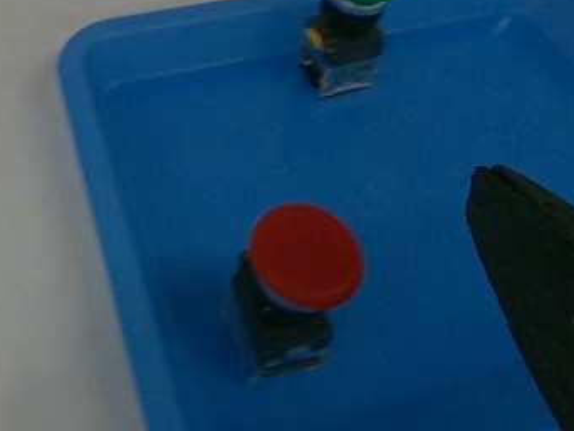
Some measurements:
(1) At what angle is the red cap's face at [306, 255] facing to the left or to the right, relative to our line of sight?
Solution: To the right by 17°
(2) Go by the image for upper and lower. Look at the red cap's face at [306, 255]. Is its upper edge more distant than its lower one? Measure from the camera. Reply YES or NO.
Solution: YES
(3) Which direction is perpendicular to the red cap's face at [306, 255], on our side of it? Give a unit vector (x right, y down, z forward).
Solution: x=0.24, y=-0.46, z=-0.85
